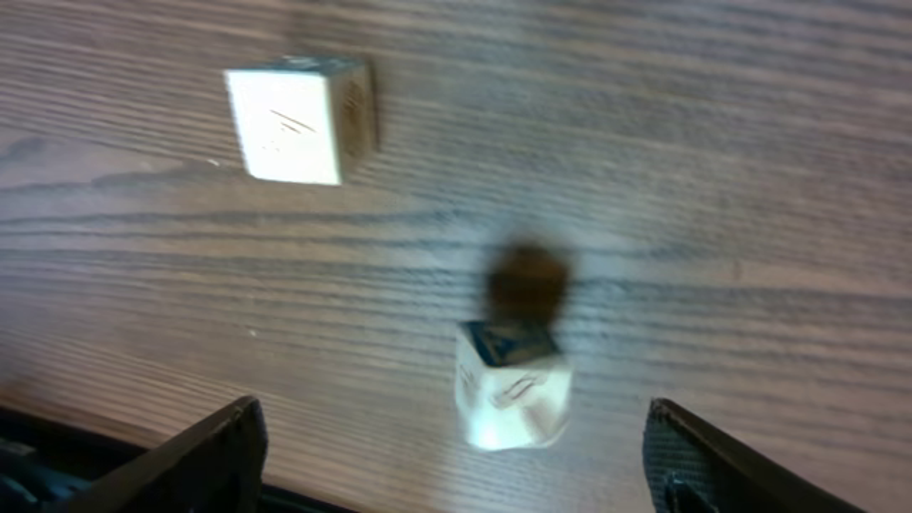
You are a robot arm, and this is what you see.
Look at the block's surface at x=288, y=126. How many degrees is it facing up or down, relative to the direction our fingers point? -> Down by 5 degrees
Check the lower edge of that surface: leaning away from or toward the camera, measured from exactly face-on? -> Away
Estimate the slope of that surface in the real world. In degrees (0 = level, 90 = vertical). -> 1 degree
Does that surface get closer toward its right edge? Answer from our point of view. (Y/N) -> Y
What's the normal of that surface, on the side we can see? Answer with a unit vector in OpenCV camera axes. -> (-0.22, 0.48, -0.85)
